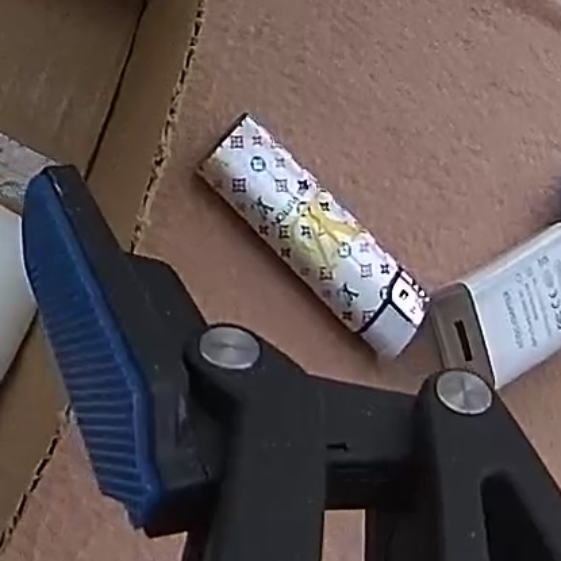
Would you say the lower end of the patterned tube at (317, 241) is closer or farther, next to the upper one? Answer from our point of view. farther
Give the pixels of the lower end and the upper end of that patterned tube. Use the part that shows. (411, 341) and (219, 141)
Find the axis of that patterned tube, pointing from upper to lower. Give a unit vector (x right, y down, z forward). [0.69, 0.70, 0.17]
